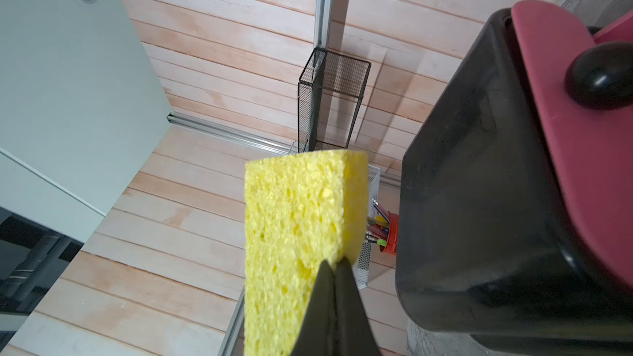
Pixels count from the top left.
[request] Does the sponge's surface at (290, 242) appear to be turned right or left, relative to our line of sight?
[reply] Left
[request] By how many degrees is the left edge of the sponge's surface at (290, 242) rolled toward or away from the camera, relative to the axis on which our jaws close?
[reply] 42 degrees away
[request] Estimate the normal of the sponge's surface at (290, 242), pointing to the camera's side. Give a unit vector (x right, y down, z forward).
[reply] [-0.73, 0.00, -0.68]
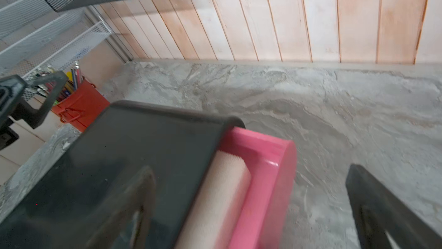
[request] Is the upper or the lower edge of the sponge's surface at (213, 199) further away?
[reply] Upper
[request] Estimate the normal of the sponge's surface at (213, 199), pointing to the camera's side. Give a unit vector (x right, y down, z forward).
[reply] [-0.04, -0.48, -0.87]
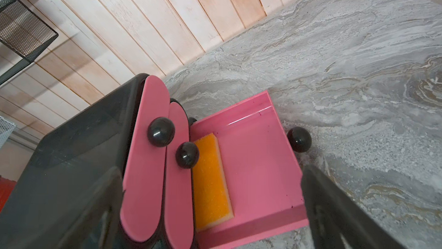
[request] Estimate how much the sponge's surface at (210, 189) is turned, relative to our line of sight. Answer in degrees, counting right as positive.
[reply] -31
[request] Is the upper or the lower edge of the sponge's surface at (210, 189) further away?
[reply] Upper
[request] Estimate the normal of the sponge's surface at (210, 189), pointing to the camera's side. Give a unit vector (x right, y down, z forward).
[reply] [-0.47, -0.48, -0.75]
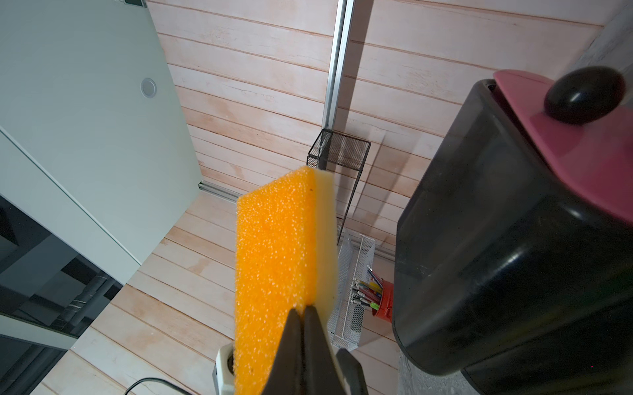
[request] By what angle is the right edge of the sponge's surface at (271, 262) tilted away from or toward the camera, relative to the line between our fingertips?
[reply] 44 degrees toward
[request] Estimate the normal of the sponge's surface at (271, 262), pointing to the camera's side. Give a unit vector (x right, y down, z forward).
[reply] [-0.66, -0.21, -0.72]
